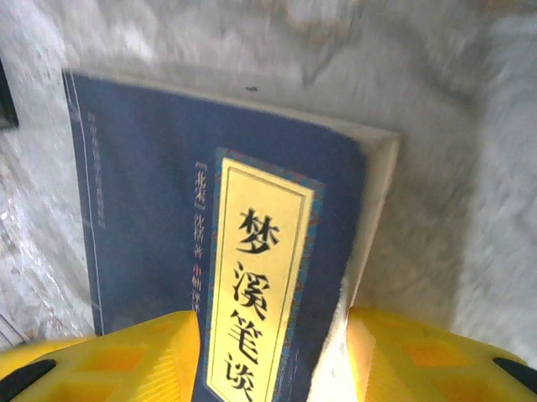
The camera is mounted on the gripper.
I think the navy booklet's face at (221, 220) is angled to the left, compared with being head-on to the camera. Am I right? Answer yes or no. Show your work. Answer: Normal (right, down, forward): x=-0.60, y=0.23, z=-0.77
Result: yes
